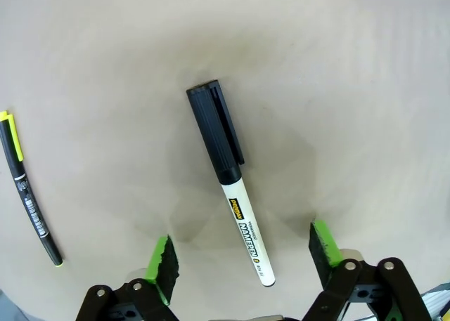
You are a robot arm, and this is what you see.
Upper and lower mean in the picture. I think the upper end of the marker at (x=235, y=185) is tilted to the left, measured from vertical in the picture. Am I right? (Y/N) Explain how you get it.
Ends: upper (x=201, y=84); lower (x=268, y=286)
Result: Y
